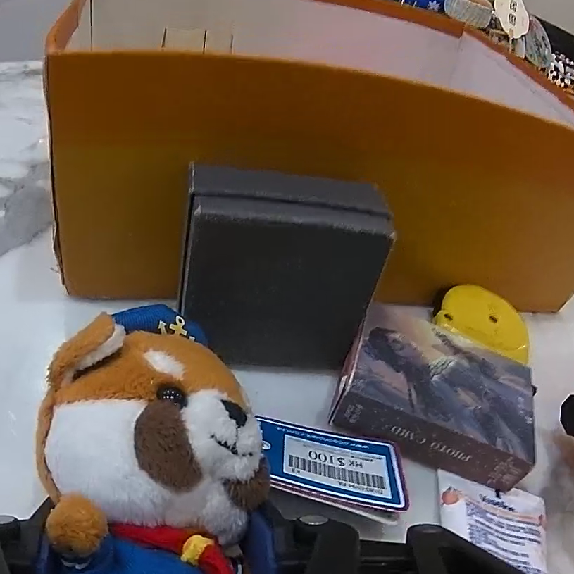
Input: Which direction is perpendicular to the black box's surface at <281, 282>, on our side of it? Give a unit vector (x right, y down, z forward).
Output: (0.19, 0.57, -0.80)
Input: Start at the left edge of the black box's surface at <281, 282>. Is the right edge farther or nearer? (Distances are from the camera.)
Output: Farther.
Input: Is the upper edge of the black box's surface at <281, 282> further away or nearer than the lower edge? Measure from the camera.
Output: Nearer.
